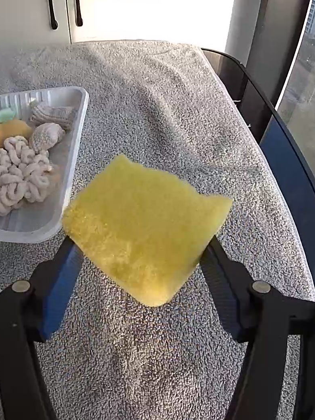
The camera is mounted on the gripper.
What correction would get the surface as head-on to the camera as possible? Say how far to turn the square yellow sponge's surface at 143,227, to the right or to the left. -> turn it to the right by 6°
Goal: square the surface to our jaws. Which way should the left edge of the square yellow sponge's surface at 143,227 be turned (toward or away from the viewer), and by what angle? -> turn it toward the viewer by 7°
